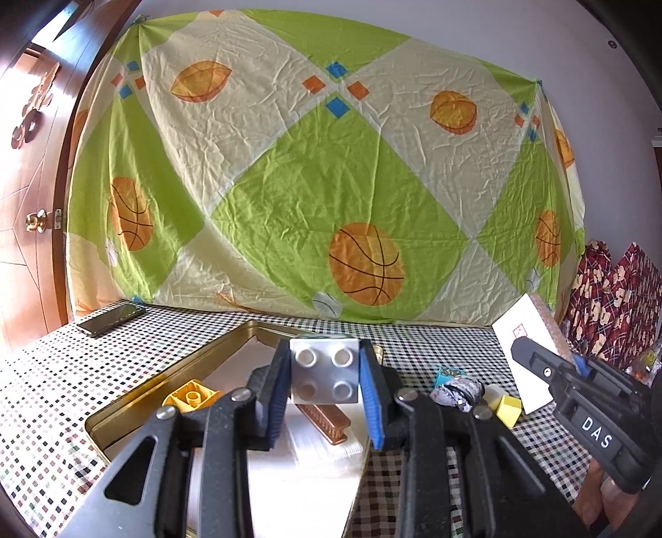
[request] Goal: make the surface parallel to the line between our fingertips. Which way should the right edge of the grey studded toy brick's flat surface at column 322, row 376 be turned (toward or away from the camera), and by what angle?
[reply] turn it 2 deg away from the camera
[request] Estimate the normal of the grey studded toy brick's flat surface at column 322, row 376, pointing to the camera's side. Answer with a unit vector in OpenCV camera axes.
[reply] [0.01, -0.08, -1.00]
